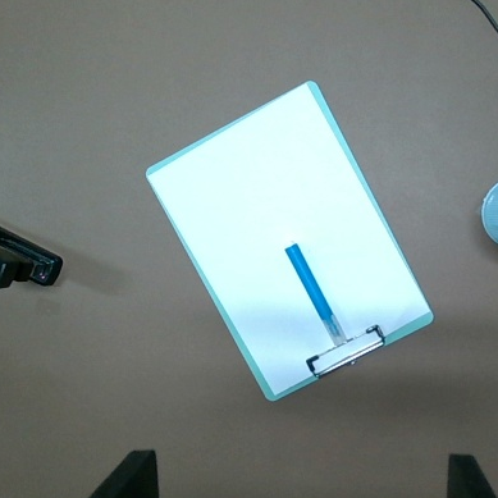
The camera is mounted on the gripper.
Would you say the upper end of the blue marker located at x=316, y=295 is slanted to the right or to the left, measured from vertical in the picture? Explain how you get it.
Ends: upper x=290, y=246; lower x=341, y=344
Result: left
